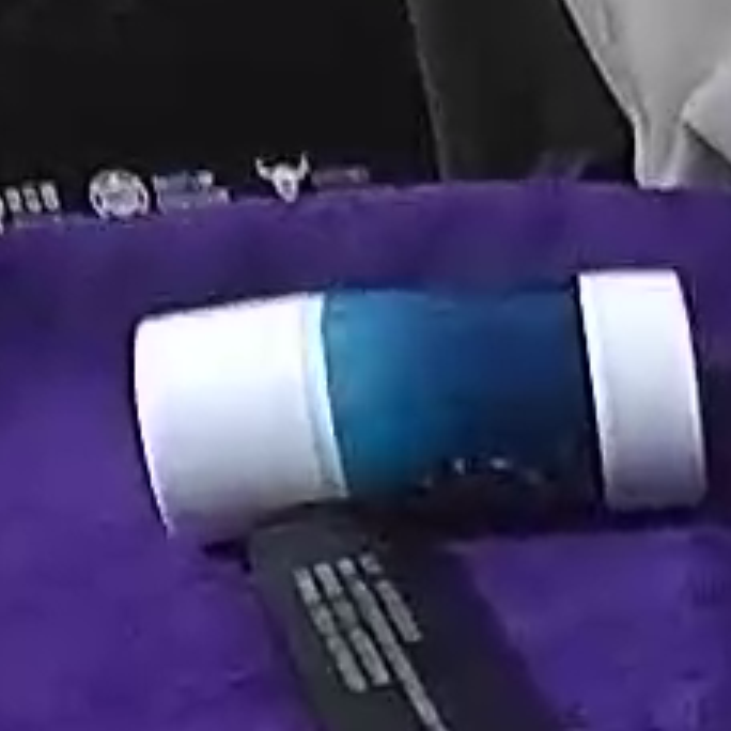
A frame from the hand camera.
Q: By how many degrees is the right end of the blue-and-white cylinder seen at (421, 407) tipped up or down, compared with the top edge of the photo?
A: Up by 3 deg.
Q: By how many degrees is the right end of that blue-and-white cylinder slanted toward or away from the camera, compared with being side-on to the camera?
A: Toward by 3 deg.
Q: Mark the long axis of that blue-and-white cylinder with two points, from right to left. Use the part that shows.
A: (707, 402) and (136, 429)
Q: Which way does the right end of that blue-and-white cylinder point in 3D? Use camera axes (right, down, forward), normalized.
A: (0.99, -0.08, -0.08)
